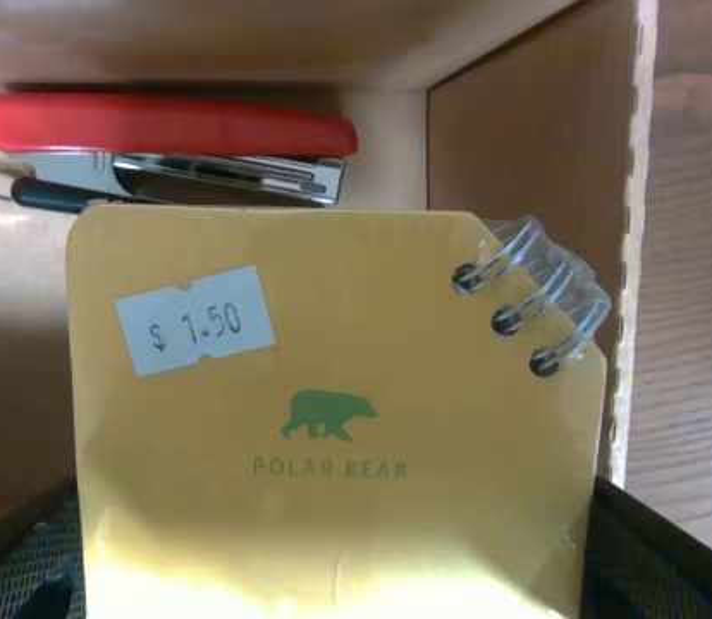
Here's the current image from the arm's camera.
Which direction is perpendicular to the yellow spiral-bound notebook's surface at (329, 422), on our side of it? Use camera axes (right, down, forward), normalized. x=0.07, y=0.10, z=-0.99
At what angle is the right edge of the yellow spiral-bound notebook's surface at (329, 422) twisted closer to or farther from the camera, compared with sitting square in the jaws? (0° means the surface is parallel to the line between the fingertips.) Farther from the camera by 1 degree.
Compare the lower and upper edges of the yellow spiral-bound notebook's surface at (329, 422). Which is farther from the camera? The lower edge.
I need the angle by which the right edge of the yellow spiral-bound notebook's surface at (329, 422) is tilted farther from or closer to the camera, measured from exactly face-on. Farther from the camera by 1 degree.
